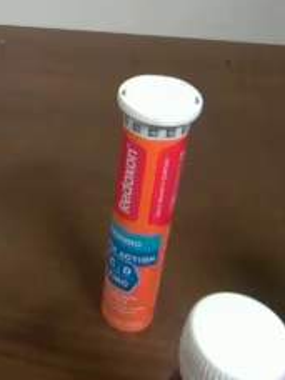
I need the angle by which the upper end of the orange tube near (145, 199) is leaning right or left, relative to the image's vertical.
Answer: 8 degrees right.
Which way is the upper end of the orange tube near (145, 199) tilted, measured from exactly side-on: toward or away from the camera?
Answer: Toward.
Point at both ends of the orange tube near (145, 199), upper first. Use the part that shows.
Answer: (162, 76) and (126, 332)
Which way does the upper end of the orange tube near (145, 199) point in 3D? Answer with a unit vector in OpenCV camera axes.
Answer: (0.11, -0.73, -0.67)
